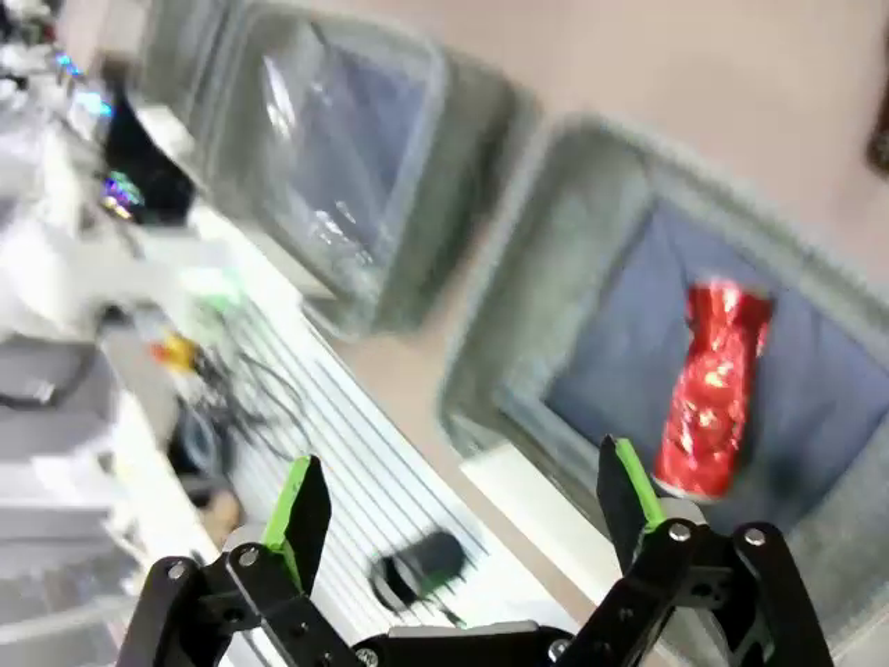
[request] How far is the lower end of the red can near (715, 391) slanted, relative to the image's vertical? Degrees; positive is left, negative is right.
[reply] 15
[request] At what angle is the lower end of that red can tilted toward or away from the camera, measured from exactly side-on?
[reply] 8 degrees away
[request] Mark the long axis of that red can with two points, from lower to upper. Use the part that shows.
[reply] (683, 497) and (739, 283)
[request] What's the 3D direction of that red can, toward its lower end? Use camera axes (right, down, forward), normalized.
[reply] [-0.18, 0.97, 0.14]
